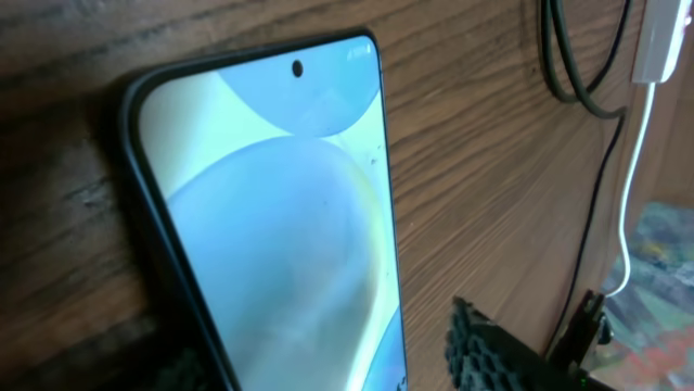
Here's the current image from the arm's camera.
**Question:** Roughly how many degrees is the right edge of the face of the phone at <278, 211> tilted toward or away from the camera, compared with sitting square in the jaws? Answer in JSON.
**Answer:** {"direction": "away", "degrees": 43}

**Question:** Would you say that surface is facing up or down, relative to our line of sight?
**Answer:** Down.

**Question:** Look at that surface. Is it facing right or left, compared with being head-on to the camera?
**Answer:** Right.

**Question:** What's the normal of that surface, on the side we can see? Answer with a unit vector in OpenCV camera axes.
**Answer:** (0.68, 0.19, -0.71)

